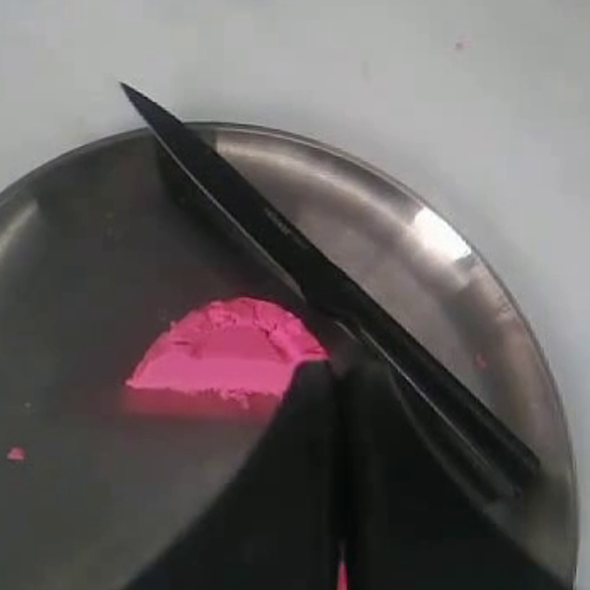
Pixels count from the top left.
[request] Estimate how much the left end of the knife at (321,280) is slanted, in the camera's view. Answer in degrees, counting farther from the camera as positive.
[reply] 3
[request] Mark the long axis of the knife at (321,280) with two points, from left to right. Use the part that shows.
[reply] (116,90) and (535,480)
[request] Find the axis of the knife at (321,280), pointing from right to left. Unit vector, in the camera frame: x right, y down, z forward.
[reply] (-0.73, -0.68, 0.06)
